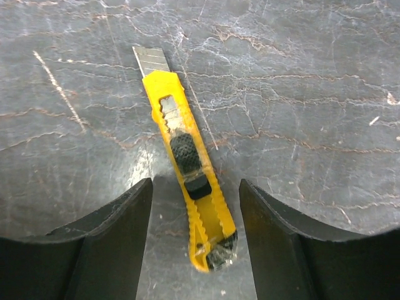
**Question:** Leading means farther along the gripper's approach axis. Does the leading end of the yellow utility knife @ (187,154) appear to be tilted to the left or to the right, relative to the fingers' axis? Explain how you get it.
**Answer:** Ends: upper (148,42); lower (226,266)
Axis, lower to upper (right, down, forward): x=-0.33, y=-0.94, z=0.08
Fingers: x=-0.01, y=-0.76, z=0.65
Result: To the left

